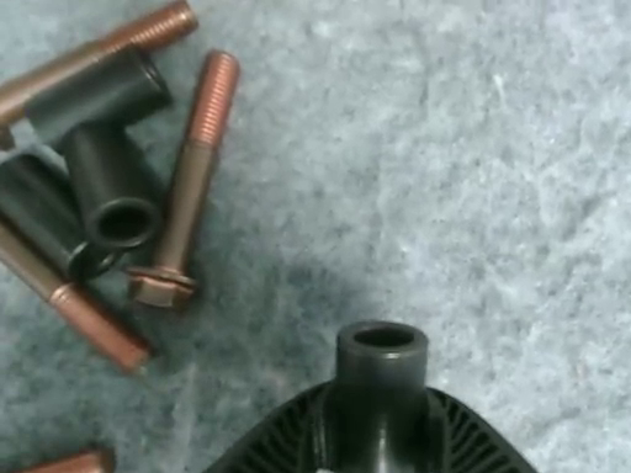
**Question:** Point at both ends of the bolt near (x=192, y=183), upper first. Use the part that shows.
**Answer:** (x=226, y=54) and (x=159, y=307)

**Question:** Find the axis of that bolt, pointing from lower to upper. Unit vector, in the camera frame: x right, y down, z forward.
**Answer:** (0.21, -0.94, 0.25)

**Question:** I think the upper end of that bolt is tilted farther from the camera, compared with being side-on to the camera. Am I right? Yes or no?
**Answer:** Yes.

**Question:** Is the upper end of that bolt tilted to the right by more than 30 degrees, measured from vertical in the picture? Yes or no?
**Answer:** No.

